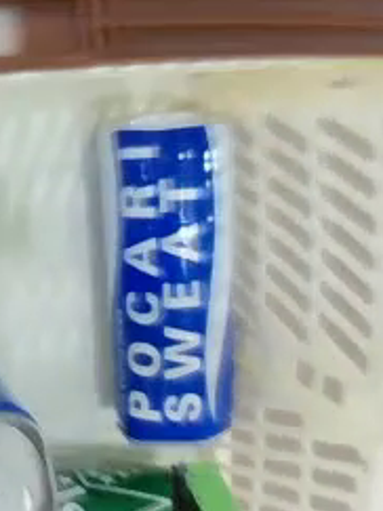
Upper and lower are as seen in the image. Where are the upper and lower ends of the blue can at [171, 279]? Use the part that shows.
[162, 117] and [174, 442]

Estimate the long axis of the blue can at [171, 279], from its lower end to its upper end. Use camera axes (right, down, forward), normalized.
(-0.04, -0.98, -0.21)

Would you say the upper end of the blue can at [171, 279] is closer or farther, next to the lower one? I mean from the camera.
closer

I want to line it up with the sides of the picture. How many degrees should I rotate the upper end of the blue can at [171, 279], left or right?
turn it 2° right

